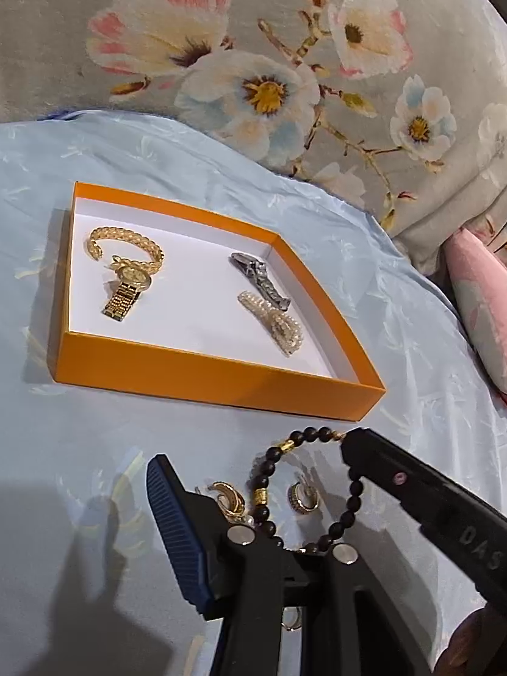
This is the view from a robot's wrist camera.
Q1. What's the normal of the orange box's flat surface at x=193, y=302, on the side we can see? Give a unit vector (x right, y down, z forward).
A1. [0.47, -0.72, -0.51]

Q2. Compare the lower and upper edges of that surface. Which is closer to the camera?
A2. Lower.

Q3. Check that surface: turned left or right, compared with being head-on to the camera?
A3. Right.

